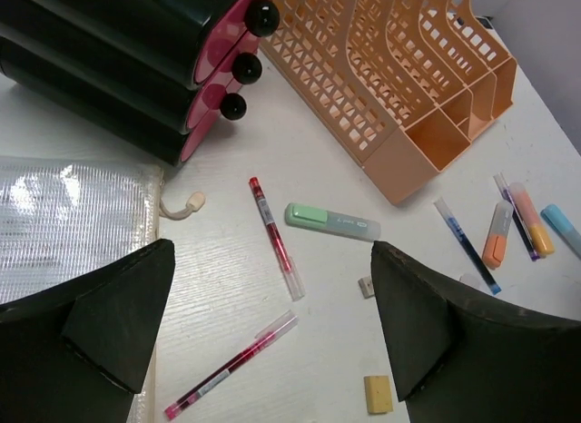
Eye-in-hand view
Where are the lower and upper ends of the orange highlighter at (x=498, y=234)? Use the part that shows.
(x=490, y=268) and (x=506, y=200)
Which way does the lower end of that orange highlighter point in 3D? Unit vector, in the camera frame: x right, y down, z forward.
(-0.49, 0.67, -0.55)
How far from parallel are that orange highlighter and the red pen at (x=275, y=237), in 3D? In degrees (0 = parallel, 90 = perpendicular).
57°
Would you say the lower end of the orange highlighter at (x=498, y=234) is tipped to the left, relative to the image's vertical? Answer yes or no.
Yes
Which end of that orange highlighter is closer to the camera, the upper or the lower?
Lower
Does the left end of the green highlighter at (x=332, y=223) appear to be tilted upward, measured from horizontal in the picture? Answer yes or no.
Yes
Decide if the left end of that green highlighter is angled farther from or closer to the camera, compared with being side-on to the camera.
Closer
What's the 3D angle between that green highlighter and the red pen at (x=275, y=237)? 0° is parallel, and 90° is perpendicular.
63°
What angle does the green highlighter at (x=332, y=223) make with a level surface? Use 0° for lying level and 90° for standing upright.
1°
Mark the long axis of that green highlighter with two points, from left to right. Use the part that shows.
(x=285, y=213) and (x=380, y=233)
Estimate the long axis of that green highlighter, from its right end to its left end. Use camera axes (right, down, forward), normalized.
(-0.93, -0.20, -0.31)
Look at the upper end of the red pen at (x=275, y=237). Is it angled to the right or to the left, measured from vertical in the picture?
Left
